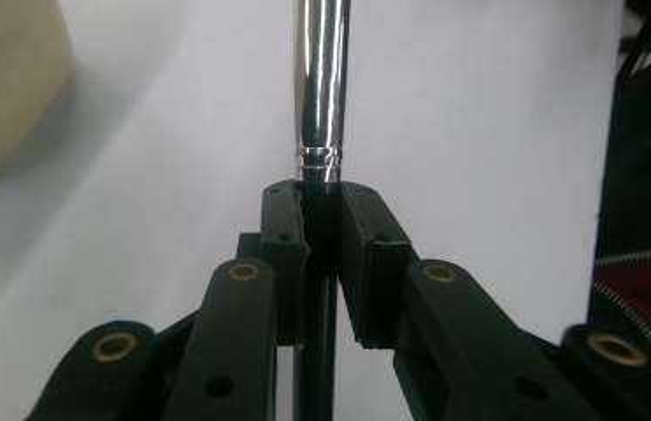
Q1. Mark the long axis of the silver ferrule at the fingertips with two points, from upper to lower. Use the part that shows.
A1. (323, 0) and (317, 181)

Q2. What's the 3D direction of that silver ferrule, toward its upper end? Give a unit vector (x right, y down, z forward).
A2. (0.04, -0.98, -0.19)

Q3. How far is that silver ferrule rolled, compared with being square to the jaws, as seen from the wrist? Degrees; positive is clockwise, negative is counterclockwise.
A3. 1

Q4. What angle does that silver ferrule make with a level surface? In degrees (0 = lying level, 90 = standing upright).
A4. 24 deg

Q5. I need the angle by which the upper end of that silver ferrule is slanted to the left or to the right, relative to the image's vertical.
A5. 2 deg right

